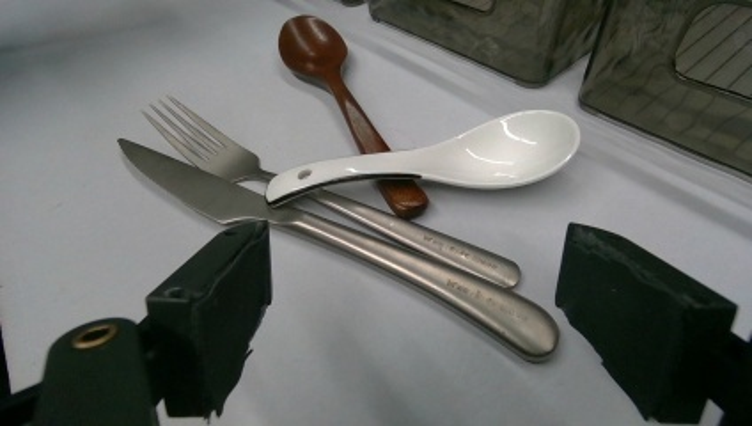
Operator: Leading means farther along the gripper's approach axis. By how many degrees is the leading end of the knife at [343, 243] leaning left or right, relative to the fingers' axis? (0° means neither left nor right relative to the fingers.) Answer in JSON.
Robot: {"direction": "left", "degrees": 64}
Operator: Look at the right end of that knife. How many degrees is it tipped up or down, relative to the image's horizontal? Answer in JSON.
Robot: {"direction": "down", "degrees": 21}
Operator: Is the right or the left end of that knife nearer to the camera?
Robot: right
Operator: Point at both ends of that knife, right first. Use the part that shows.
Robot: [562, 328] and [112, 152]
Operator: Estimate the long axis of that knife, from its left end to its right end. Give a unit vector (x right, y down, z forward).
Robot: [0.88, 0.31, -0.36]
